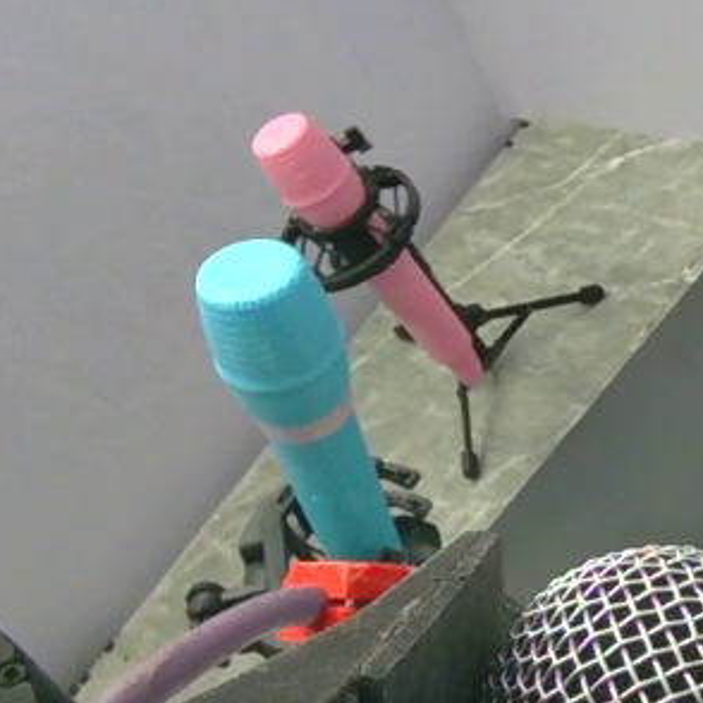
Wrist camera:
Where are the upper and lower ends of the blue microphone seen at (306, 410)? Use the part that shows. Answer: (235, 243) and (375, 569)
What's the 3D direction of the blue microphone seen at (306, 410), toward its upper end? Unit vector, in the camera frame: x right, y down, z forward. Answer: x=-0.23, y=-0.71, z=-0.67
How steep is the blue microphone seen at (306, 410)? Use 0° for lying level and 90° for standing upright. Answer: 72 degrees
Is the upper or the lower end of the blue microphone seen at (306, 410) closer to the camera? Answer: upper
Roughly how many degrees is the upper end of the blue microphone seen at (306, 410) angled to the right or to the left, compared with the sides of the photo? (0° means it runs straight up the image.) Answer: left by 23 degrees
